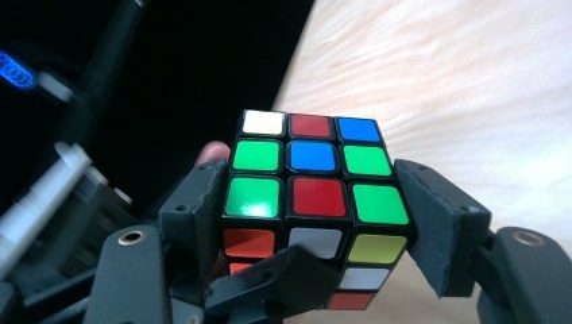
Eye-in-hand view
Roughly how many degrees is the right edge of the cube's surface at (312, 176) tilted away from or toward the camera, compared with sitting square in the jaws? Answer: 3 degrees away
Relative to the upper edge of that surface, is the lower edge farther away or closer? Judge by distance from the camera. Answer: closer
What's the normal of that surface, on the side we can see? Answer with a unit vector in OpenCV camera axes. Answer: [0.07, -0.73, -0.68]
